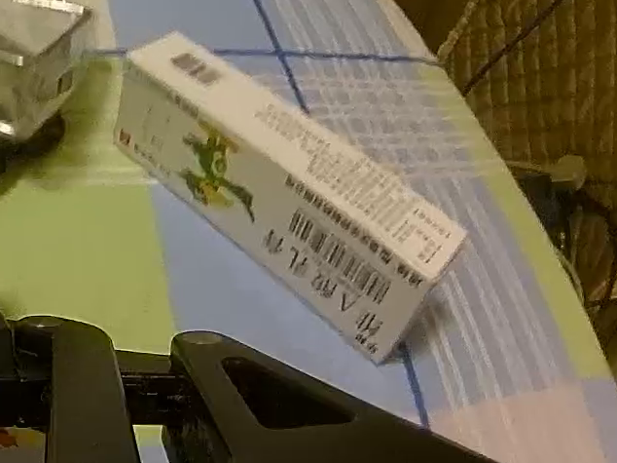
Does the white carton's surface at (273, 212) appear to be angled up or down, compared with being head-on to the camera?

down

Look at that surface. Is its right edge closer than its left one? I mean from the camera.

yes

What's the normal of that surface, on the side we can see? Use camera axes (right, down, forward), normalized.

[-0.54, 0.42, -0.73]

